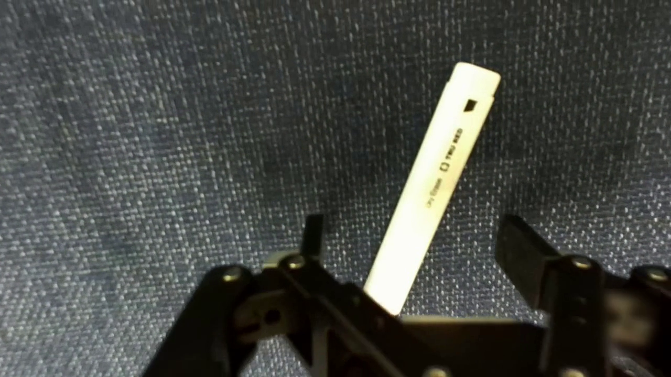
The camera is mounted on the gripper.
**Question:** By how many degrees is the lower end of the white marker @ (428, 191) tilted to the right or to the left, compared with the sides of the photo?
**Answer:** left by 22°

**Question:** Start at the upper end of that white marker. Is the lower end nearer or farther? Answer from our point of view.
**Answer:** farther

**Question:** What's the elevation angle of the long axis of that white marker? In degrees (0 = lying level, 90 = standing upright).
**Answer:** 1°

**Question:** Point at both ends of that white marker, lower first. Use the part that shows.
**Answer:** (380, 308) and (479, 67)

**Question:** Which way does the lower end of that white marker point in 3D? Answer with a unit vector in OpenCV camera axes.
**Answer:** x=-0.29, y=0.90, z=0.32

